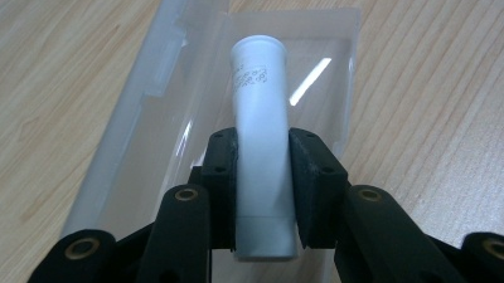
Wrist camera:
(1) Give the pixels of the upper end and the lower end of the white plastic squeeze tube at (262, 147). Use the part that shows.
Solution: (257, 35) and (266, 259)
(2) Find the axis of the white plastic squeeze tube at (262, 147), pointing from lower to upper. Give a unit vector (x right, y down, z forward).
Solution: (-0.02, -0.94, 0.33)
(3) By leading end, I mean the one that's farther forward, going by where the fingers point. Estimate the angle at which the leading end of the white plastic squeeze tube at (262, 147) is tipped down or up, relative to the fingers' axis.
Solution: 54° up
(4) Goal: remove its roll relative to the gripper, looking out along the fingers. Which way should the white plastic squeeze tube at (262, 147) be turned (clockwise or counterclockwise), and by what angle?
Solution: 0°
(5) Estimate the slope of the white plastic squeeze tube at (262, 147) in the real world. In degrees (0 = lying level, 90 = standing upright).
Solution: 4°
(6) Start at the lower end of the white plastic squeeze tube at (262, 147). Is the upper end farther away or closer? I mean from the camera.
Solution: farther away
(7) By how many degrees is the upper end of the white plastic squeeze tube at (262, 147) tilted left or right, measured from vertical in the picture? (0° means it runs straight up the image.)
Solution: 2° left
